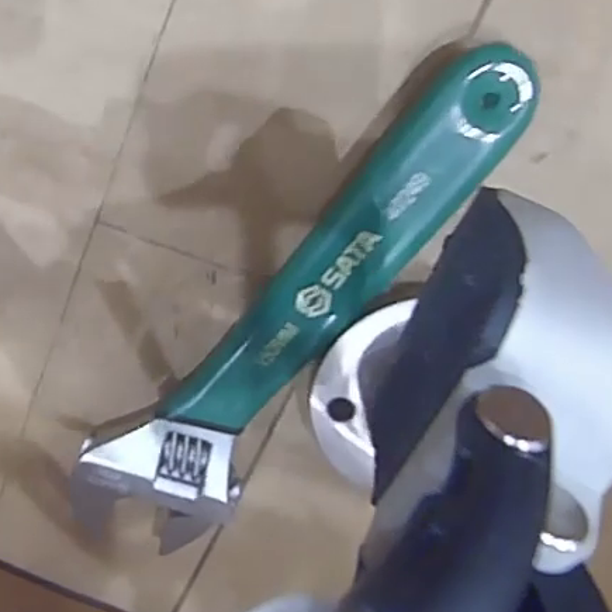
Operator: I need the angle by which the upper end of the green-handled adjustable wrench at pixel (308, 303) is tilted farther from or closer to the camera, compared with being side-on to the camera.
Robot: closer by 21 degrees
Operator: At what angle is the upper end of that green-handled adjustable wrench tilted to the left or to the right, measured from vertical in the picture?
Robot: right by 40 degrees
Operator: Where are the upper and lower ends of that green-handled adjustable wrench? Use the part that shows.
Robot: (517, 50) and (102, 545)
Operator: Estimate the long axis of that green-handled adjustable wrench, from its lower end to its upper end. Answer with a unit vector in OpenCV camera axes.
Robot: (0.61, -0.73, -0.30)
